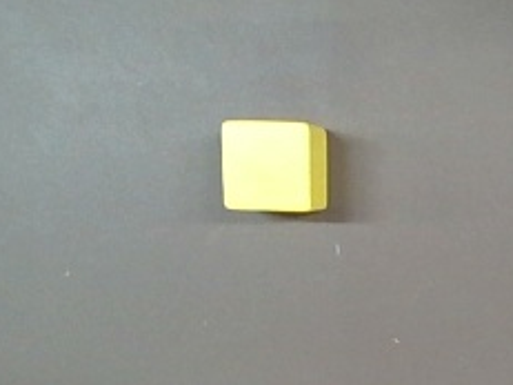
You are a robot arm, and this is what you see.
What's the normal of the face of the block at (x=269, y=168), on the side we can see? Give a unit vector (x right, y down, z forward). [-0.22, 0.02, -0.97]
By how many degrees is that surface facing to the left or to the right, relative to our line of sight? To the left by 12 degrees
